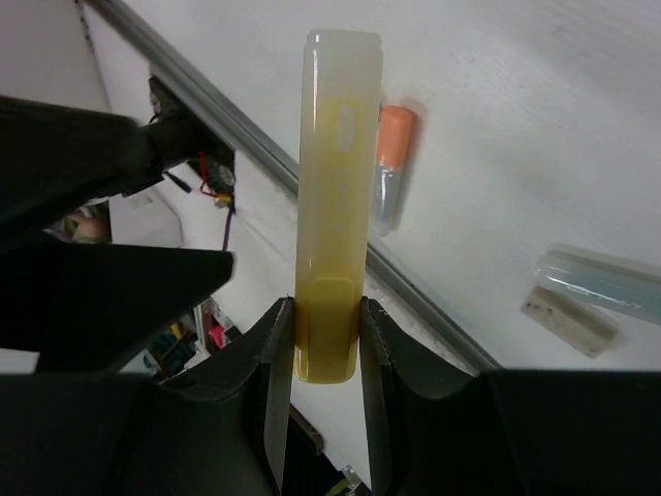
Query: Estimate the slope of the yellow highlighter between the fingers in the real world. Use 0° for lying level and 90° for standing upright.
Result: 19°
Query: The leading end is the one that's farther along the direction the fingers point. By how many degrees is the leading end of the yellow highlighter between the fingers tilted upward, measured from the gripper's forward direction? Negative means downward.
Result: 59
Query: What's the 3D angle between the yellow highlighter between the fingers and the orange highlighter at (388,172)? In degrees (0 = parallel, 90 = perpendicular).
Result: 29°
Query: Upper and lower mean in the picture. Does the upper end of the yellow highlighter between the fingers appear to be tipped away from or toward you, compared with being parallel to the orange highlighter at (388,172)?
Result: away
